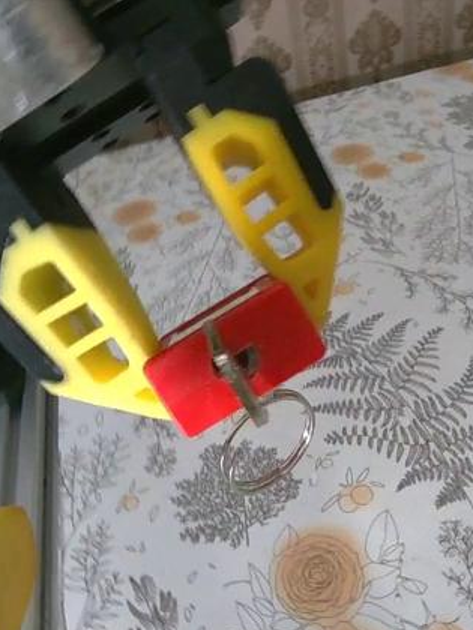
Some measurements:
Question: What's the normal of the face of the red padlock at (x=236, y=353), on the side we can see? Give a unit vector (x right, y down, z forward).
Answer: (0.04, 0.10, -0.99)

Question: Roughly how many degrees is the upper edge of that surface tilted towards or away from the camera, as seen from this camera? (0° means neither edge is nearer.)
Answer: 9 deg towards

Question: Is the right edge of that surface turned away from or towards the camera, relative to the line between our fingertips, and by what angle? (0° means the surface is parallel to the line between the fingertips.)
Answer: 5 deg away

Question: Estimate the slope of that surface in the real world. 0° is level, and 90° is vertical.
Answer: 56 deg

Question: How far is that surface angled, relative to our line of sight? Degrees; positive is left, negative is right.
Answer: -2

